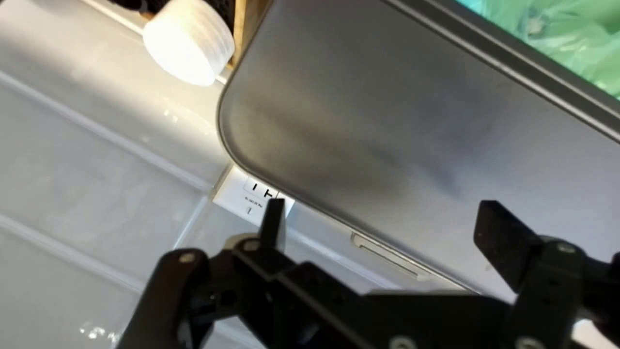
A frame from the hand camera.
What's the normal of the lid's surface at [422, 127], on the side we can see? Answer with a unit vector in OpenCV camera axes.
[0.01, 0.10, -0.99]
